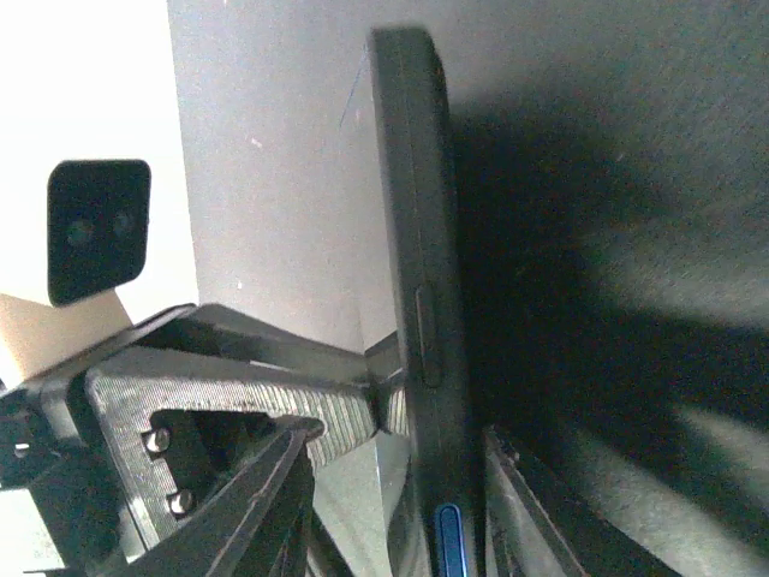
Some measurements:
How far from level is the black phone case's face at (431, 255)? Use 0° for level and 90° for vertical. 60°
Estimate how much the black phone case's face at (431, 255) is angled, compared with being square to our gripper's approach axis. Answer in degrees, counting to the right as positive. 0
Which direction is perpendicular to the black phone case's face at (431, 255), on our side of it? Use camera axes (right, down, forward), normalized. x=-0.01, y=0.09, z=-1.00
